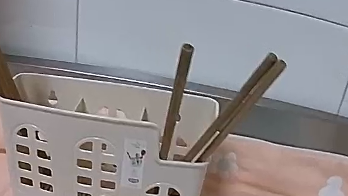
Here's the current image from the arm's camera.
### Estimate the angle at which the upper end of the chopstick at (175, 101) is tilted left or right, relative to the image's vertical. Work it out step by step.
Ends: upper (188, 43); lower (162, 159)
Result: 12 deg right

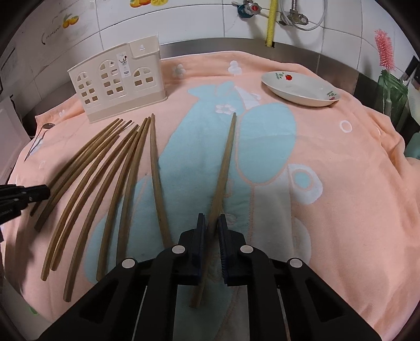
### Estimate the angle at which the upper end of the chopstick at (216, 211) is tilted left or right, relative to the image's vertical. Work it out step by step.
Ends: upper (234, 112); lower (195, 308)
Result: 11 deg right

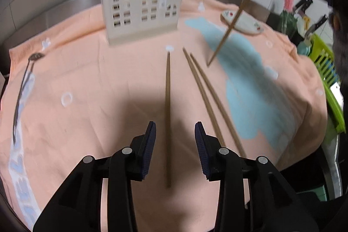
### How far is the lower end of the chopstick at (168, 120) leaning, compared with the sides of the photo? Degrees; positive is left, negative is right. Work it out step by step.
Ends: lower (168, 188); upper (168, 51)
Result: 0

